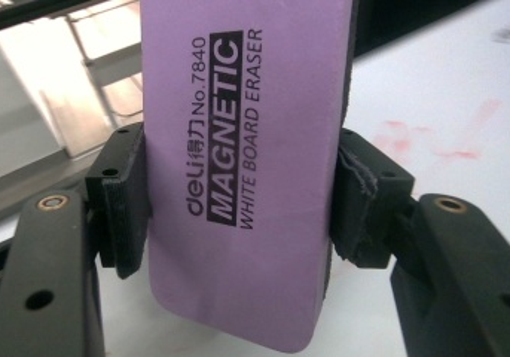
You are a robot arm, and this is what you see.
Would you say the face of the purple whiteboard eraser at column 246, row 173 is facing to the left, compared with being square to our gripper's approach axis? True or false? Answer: true
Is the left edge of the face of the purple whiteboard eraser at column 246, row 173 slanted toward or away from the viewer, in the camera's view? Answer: away
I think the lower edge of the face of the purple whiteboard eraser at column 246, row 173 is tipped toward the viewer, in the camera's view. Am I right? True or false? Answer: false
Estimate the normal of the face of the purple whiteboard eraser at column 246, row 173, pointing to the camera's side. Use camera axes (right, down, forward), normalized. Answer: x=-0.27, y=0.24, z=-0.93
